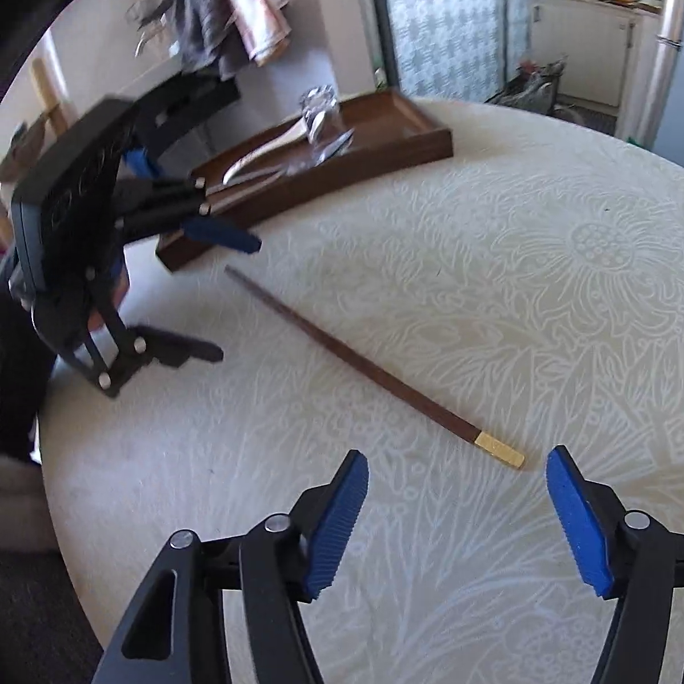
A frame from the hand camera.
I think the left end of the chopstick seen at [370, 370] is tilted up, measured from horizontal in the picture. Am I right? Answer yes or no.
Yes.

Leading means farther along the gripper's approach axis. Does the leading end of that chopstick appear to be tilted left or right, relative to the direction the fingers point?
Left.

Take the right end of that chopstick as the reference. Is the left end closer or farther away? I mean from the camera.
Farther away.

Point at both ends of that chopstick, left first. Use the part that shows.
[225, 267] and [522, 464]

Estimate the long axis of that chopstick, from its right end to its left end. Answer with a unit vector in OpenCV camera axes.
[-0.67, -0.44, 0.59]

